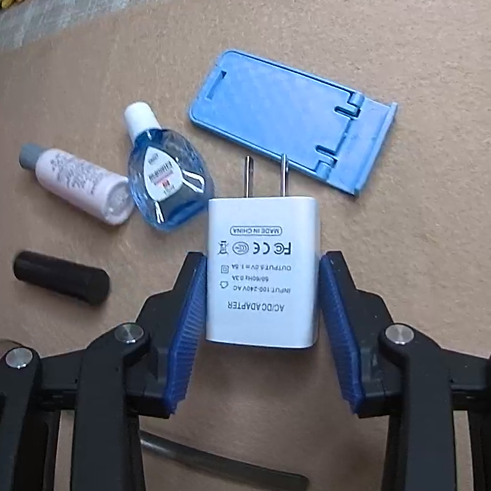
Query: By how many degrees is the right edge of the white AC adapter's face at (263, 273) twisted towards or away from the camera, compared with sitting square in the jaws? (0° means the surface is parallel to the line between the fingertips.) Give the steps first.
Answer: Normal (right, down, forward): x=-0.25, y=-0.05, z=-0.97
Line between the fingertips: x=1.00, y=0.01, z=-0.04
Result: towards the camera by 12°
